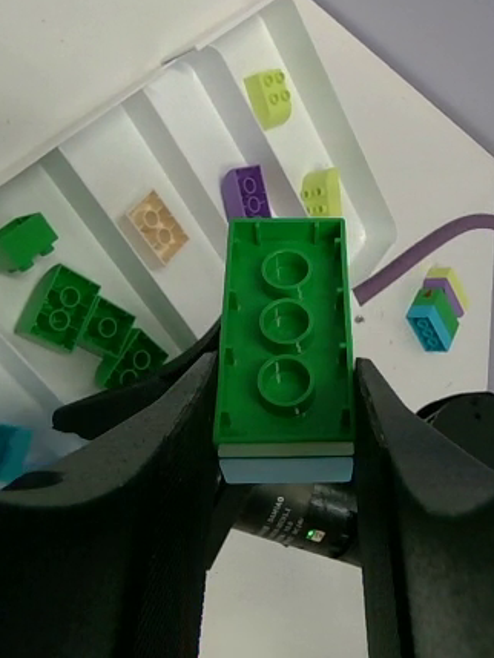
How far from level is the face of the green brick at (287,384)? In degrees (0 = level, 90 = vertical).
57 degrees.

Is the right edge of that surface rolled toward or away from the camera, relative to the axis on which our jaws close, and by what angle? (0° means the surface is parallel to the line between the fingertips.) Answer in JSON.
{"direction": "away", "degrees": 2}

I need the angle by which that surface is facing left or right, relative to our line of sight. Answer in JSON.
{"direction": "none", "degrees": 0}

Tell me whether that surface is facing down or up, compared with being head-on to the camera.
Up.

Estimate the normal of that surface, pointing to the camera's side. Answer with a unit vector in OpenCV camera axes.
[-0.05, -0.60, -0.80]

